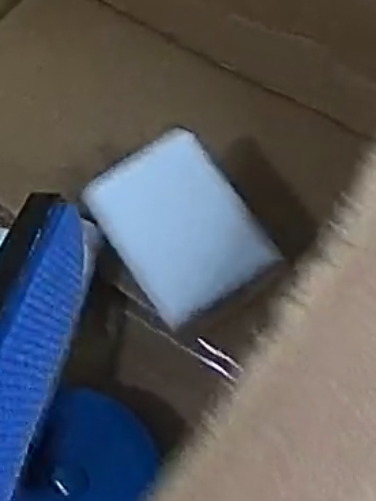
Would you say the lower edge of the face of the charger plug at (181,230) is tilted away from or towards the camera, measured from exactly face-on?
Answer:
towards
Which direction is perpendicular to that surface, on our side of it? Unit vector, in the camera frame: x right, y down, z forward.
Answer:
x=-0.22, y=-0.33, z=-0.92
